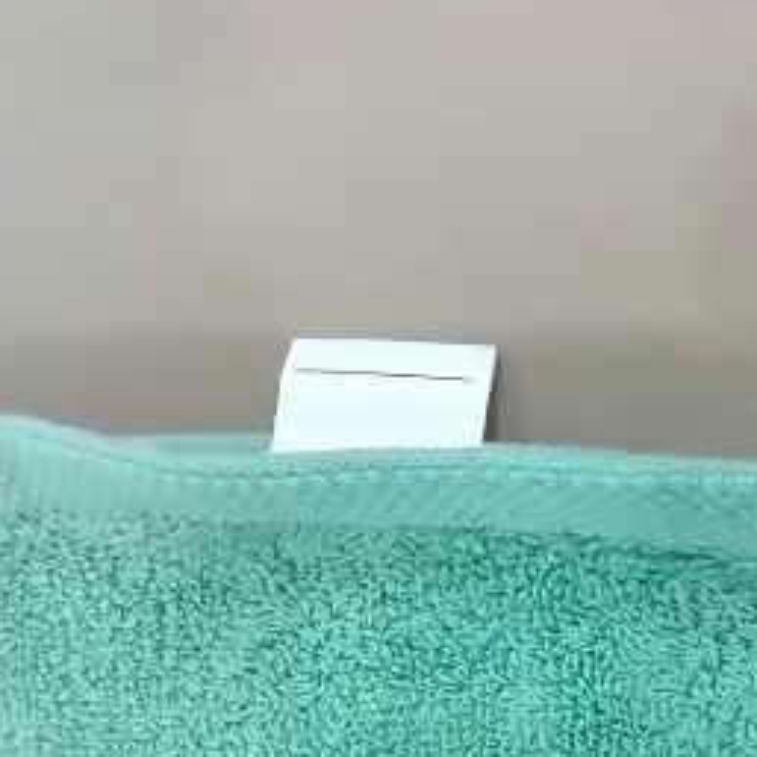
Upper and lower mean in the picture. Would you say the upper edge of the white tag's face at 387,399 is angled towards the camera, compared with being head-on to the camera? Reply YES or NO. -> NO
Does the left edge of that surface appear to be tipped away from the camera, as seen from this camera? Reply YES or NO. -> YES
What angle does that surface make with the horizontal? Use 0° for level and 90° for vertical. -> 9°
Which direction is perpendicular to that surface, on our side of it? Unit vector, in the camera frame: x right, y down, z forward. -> x=-0.32, y=-0.22, z=-0.92
